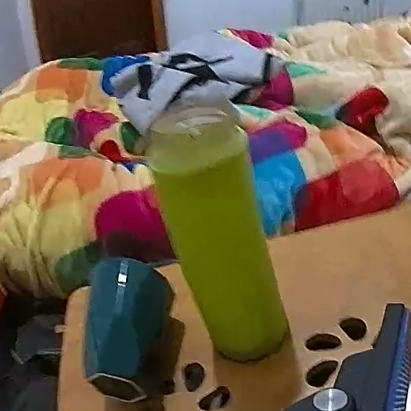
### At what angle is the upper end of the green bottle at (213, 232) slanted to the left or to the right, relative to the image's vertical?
17 degrees left

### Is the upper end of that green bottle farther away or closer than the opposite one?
Closer

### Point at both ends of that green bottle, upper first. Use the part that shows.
(182, 103) and (258, 357)

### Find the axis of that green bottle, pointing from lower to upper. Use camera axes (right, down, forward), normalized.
x=-0.25, y=-0.83, z=-0.50

